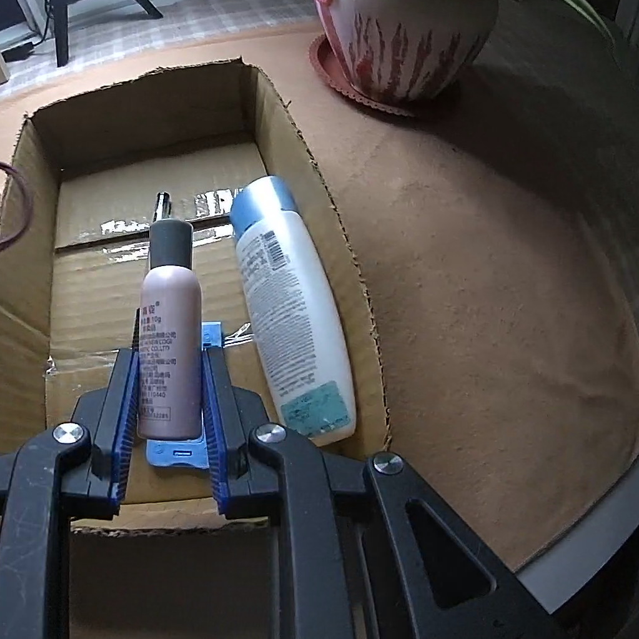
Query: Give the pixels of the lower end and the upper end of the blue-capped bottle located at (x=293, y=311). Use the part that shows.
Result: (x=321, y=444) and (x=255, y=180)
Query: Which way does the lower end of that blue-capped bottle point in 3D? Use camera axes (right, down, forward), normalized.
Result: x=0.26, y=0.91, z=-0.31
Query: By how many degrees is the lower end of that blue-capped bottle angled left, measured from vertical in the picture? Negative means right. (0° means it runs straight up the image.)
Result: -14
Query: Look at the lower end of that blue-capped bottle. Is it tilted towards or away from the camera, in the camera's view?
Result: Towards.
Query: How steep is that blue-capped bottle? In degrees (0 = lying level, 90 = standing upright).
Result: 0°.
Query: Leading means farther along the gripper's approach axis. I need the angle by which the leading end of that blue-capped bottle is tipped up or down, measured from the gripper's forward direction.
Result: Up by 44°.
